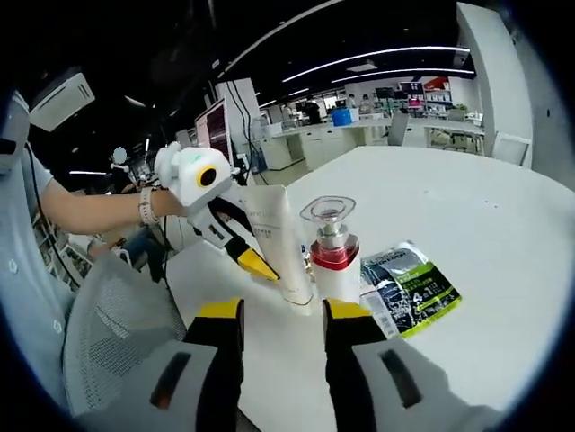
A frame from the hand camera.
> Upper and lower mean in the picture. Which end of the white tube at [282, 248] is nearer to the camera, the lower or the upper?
The upper end
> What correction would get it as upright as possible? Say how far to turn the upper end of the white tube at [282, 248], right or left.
0°
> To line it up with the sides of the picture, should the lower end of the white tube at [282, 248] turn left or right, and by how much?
Turn it 20° left
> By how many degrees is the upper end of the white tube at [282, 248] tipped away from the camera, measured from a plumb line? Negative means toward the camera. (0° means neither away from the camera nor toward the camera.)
6
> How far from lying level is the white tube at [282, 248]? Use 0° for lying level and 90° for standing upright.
84°
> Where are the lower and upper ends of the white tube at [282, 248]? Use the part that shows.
[306, 314] and [258, 181]
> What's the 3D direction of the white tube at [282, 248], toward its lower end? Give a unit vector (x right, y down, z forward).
(0.29, 0.89, 0.36)
